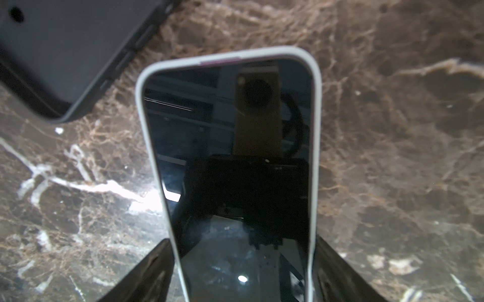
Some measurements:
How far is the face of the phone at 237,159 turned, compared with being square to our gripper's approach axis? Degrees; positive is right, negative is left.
-6
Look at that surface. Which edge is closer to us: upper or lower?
upper
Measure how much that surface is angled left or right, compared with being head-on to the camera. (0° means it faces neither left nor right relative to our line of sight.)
7° left
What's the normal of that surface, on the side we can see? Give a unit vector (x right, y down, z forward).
x=-0.09, y=0.20, z=-0.98
